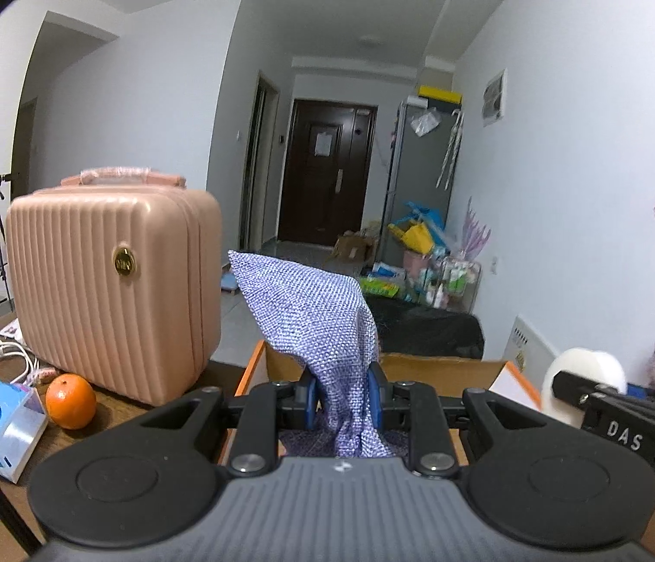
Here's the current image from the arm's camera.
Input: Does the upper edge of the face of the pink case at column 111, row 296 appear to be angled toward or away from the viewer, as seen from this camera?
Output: toward the viewer
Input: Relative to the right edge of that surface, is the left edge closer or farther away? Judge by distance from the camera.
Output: farther away
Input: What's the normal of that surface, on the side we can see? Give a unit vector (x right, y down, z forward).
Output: x=-0.07, y=0.30, z=-0.95
